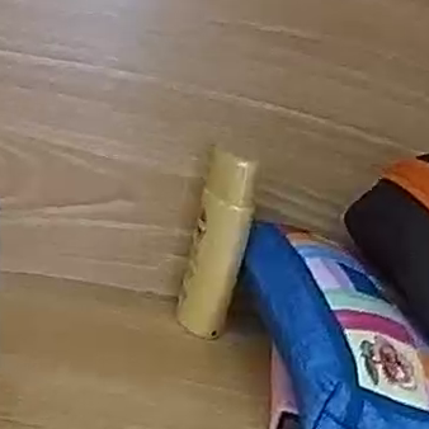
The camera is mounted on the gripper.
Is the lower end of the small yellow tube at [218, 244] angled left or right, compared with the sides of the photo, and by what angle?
left by 12 degrees
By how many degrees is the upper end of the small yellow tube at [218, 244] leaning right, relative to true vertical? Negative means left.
-2
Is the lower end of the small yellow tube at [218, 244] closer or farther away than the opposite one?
farther away
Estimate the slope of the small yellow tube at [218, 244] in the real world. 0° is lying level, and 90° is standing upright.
88 degrees
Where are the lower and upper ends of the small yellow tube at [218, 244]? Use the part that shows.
[196, 337] and [236, 151]
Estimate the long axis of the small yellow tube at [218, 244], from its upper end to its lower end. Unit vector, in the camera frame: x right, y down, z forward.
x=-0.21, y=0.95, z=0.24
